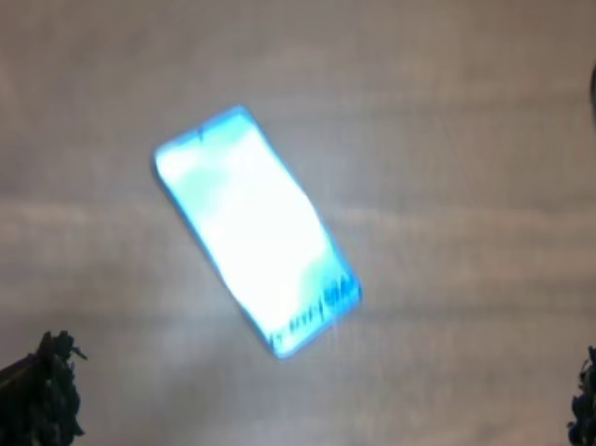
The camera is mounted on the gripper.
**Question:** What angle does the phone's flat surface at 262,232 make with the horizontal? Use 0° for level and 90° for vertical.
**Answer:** 2 deg

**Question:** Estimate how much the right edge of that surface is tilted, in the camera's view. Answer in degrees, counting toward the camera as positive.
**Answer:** -8

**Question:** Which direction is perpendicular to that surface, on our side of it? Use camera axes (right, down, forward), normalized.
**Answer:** [0.20, -0.10, -0.97]

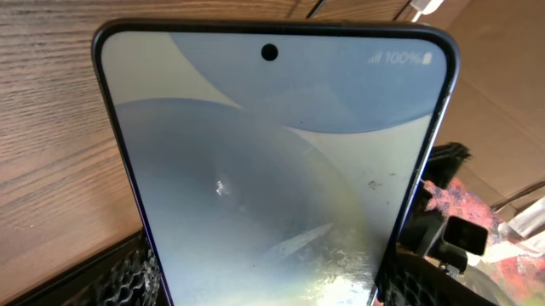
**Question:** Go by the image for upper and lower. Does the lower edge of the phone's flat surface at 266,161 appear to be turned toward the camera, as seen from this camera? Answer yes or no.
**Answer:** no

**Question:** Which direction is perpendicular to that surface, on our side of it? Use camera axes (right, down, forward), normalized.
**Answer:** [-0.02, 0.50, -0.87]

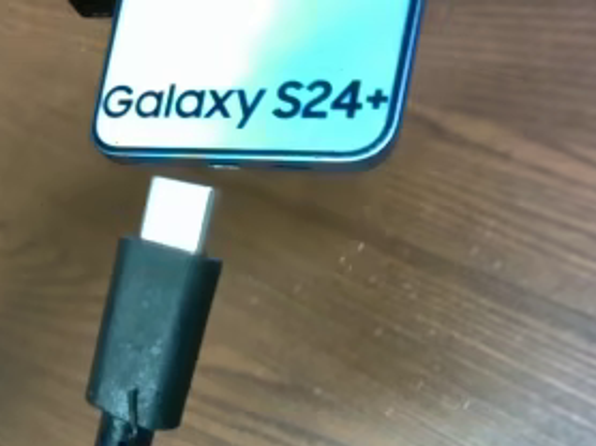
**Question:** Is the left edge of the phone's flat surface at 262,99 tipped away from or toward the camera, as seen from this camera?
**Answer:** away from the camera

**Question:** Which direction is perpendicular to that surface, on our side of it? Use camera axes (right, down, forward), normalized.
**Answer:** [-0.16, -0.35, -0.92]

